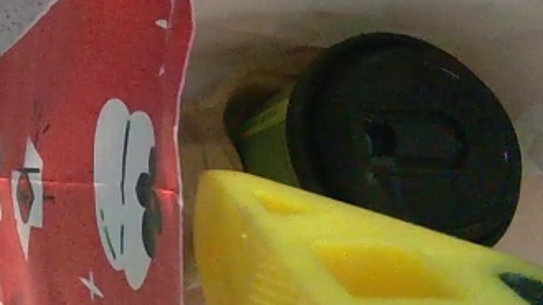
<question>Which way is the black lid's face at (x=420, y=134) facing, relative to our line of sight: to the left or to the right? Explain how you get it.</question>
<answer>Normal (right, down, forward): x=0.44, y=-0.09, z=-0.89
Result: right</answer>
